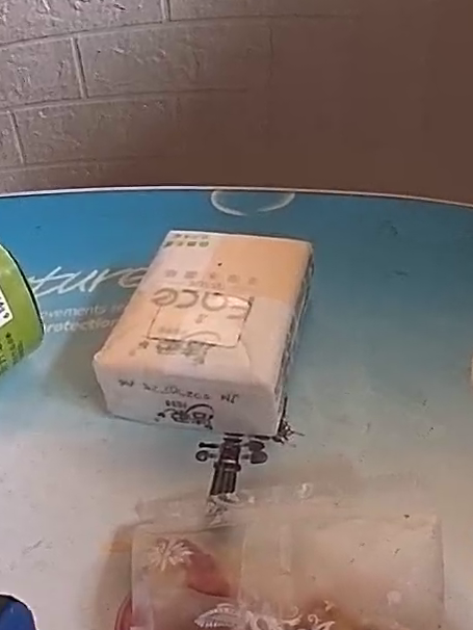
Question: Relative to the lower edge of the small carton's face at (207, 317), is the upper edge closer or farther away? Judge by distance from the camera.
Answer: farther away

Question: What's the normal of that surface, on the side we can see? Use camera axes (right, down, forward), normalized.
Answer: [-0.06, -0.75, -0.66]

